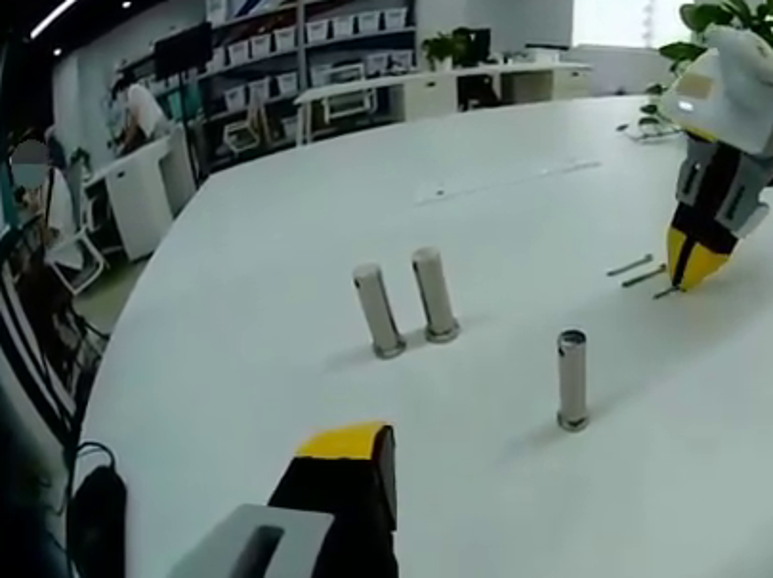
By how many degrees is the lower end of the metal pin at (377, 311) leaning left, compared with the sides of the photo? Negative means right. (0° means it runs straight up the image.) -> -17
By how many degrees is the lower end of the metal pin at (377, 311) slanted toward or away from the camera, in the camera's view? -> 34° away from the camera
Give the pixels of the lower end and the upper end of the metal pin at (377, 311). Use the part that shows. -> (393, 357) and (364, 264)
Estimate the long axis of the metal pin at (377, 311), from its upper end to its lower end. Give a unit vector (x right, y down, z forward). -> (0.23, 0.83, 0.51)
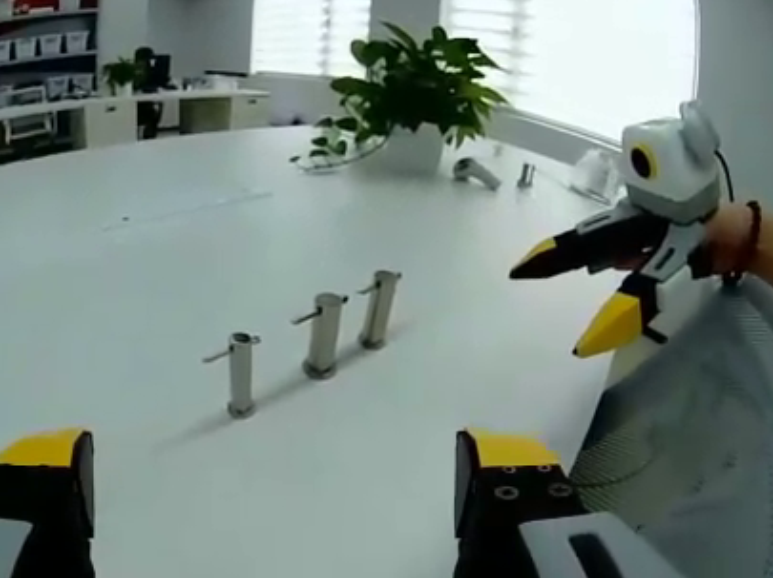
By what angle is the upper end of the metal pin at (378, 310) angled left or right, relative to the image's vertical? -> 11° right
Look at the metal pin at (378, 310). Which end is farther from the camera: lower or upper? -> The lower end
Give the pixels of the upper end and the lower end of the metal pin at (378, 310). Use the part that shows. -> (386, 271) and (370, 349)
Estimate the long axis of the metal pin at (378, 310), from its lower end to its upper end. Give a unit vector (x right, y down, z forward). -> (0.17, -0.89, -0.41)
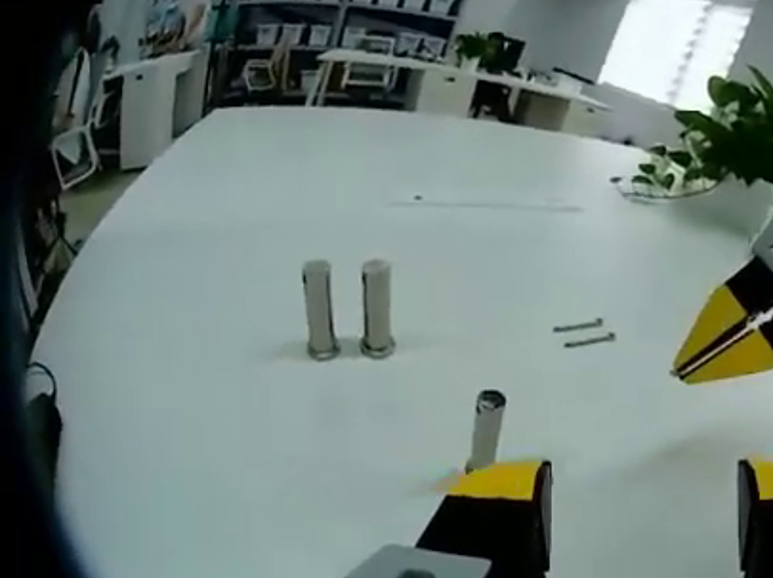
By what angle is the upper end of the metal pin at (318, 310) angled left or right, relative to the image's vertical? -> 5° left
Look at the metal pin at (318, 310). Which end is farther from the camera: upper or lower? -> The lower end
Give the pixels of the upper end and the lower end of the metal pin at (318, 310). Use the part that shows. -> (316, 260) and (324, 360)
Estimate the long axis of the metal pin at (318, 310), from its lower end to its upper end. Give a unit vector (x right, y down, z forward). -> (0.04, -0.84, -0.55)
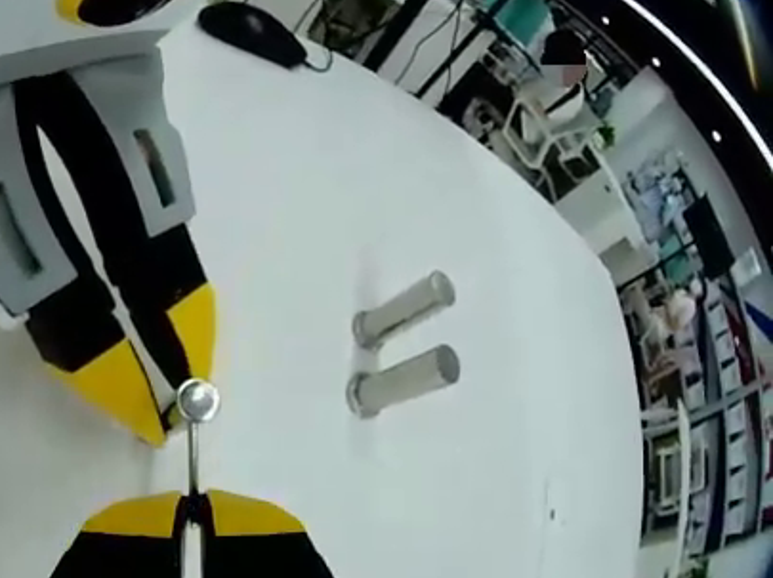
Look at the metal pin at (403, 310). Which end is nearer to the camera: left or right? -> The right end
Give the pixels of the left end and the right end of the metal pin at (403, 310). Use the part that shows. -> (355, 337) and (451, 282)
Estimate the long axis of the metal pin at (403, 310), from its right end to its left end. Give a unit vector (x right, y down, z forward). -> (-0.66, 0.42, 0.62)
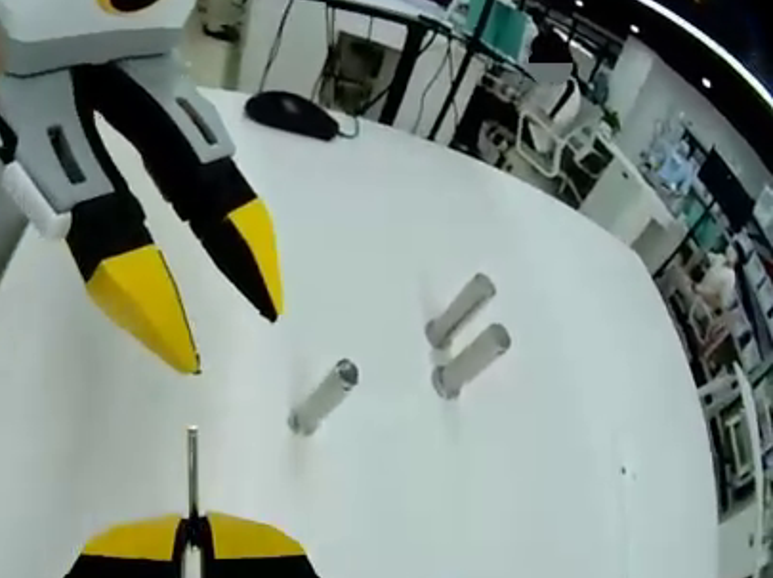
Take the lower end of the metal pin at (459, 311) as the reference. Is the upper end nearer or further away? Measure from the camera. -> Nearer
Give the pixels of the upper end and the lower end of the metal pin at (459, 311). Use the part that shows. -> (489, 279) and (429, 342)
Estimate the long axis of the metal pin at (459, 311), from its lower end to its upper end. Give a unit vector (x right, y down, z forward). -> (0.48, -0.62, -0.62)
